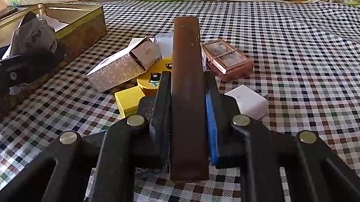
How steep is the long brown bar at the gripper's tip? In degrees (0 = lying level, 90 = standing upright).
20°
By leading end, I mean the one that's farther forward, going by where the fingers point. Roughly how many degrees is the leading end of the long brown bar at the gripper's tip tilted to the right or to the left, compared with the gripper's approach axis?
1° left
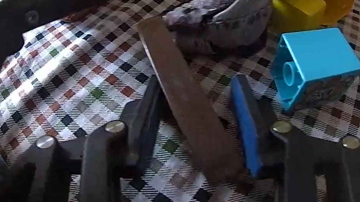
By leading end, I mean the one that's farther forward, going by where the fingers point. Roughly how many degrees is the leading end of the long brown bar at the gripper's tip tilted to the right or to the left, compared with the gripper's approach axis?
26° left
